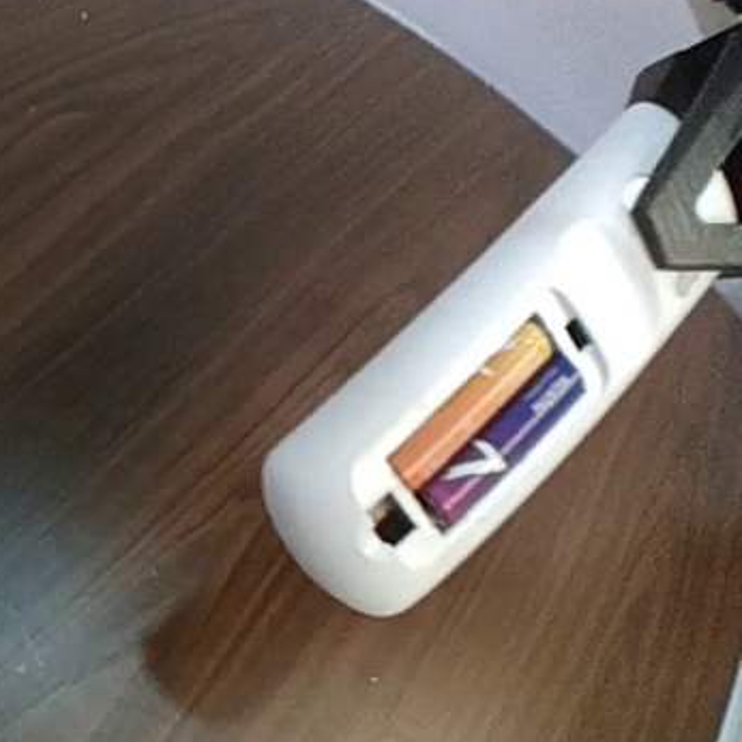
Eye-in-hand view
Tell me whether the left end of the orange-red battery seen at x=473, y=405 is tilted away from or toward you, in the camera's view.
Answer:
toward me
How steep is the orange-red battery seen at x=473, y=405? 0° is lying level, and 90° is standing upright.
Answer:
28°
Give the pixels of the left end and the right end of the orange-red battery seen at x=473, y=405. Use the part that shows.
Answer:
x=399, y=477 and x=545, y=331
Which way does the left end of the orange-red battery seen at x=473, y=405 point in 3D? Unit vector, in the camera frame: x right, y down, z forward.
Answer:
x=-0.72, y=0.65, z=-0.25
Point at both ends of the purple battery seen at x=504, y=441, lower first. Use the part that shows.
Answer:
x=431, y=511 and x=574, y=367
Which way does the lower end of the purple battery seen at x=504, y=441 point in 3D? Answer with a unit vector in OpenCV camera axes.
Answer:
x=-0.72, y=0.65, z=-0.24
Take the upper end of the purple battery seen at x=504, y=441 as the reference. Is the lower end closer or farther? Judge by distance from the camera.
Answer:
closer
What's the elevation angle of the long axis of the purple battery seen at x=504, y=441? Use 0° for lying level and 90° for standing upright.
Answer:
28°
